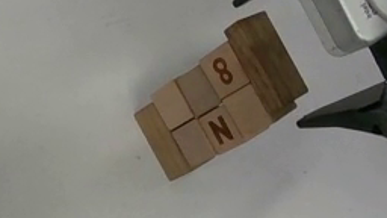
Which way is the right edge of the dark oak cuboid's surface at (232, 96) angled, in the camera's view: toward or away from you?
toward me
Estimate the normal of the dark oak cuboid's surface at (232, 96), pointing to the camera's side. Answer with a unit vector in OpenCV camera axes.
(-0.62, 0.35, -0.70)
